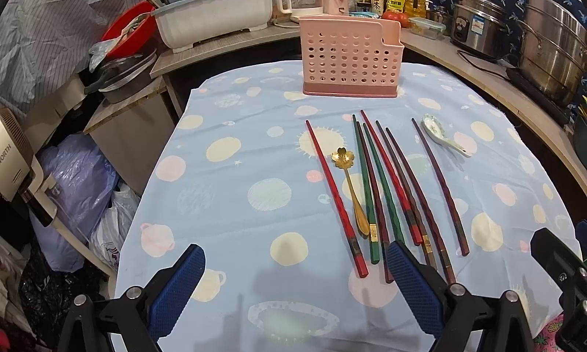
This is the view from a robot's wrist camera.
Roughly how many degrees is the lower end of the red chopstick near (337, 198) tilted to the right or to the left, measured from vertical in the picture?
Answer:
right by 20 deg
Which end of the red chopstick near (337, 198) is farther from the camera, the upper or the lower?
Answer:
upper
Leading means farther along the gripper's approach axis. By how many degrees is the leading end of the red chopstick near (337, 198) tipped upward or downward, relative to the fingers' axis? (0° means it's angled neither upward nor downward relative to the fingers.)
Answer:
up by 31 deg
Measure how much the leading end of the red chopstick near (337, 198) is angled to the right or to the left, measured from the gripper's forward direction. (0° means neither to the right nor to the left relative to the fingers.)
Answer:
left by 11 deg
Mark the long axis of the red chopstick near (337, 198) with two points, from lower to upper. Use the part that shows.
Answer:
(364, 277) and (306, 120)
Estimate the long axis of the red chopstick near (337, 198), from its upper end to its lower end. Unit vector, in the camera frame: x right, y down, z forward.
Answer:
(0.17, 0.71, -0.69)
